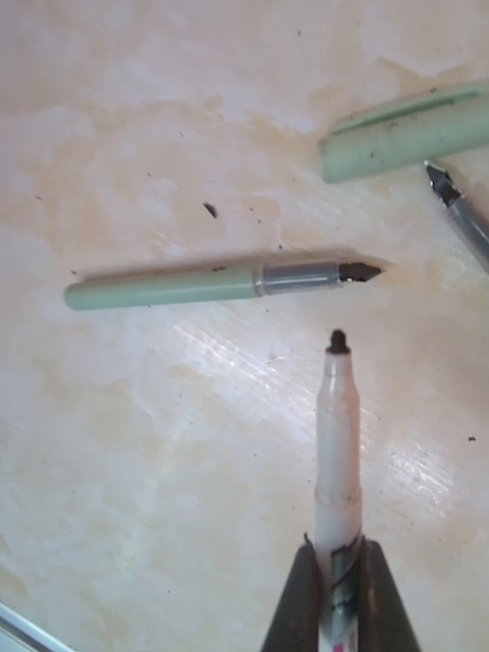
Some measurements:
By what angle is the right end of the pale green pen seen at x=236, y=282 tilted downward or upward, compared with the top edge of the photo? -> upward by 5 degrees
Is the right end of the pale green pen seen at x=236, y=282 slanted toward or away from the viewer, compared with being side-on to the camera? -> toward the viewer
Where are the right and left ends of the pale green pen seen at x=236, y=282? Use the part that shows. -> x=381, y=268 and x=64, y=297
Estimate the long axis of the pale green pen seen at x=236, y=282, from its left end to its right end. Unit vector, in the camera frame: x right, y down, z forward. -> (0.91, -0.06, -0.41)
